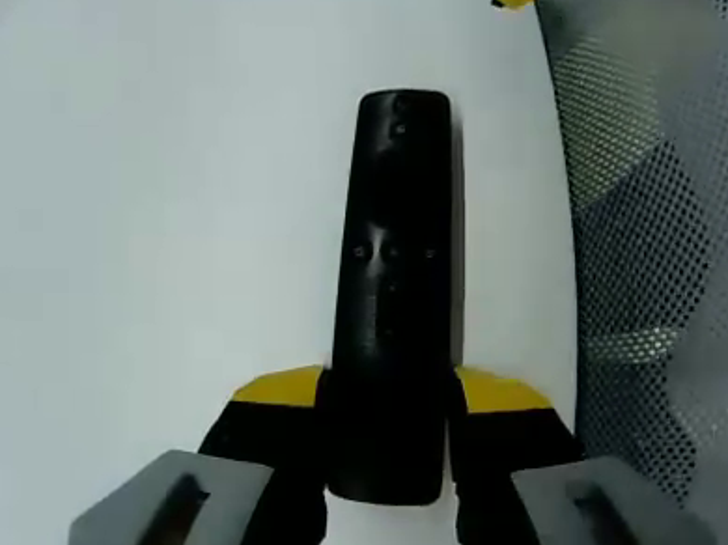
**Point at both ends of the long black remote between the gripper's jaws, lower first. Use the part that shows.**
(380, 503) and (409, 89)

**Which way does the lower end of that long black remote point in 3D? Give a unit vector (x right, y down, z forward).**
[-0.09, 0.98, -0.19]

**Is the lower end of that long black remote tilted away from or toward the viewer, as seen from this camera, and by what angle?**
10° toward

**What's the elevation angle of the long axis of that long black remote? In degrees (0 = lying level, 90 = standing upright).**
0°

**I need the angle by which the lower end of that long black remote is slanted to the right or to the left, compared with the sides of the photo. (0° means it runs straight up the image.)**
4° left

